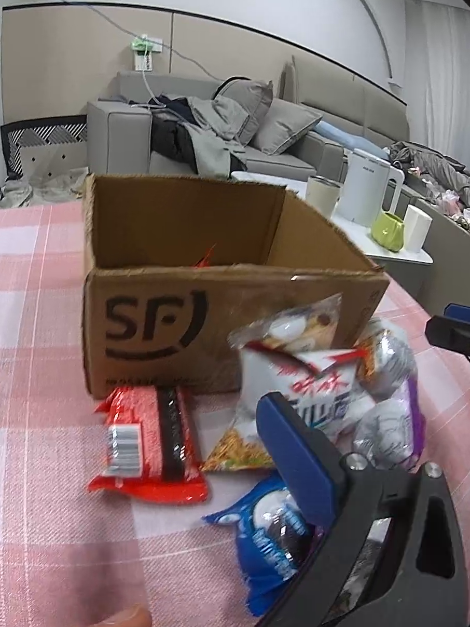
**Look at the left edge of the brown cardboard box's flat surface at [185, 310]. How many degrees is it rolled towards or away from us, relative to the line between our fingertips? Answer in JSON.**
{"direction": "towards", "degrees": 3}

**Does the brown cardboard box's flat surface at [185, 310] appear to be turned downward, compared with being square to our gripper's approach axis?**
yes

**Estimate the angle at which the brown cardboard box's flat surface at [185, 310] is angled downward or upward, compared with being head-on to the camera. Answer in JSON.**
{"direction": "down", "degrees": 40}

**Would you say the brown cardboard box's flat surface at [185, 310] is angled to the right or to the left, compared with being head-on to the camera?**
right

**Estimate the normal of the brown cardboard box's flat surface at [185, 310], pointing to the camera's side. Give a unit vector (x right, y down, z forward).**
(0.32, 0.64, -0.70)

